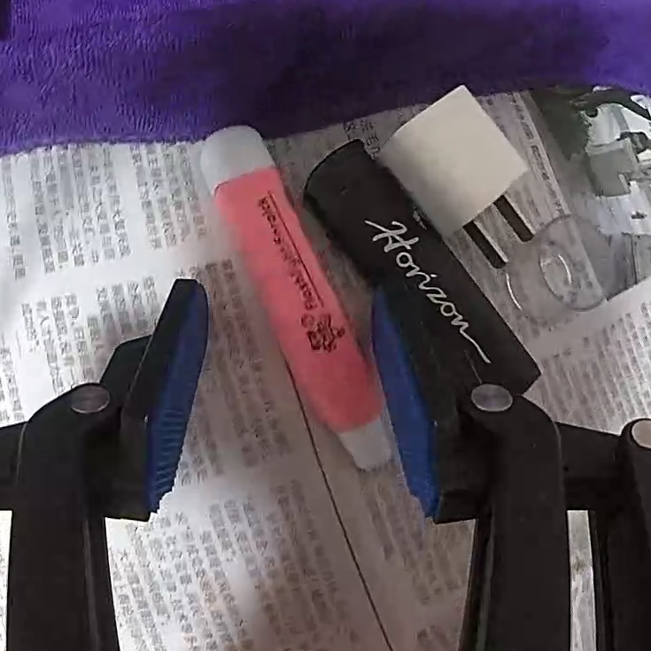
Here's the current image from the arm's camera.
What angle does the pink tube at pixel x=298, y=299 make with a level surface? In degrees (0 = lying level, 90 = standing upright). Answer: 4°.
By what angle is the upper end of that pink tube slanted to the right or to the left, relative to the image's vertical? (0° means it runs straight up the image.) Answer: To the left by 26°.
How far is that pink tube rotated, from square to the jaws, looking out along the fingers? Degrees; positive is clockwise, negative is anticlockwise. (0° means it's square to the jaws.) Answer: -29
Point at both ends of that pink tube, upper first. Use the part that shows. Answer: x=219, y=130 and x=380, y=465
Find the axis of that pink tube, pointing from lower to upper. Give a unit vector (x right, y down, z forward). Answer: [-0.43, -0.90, -0.04]
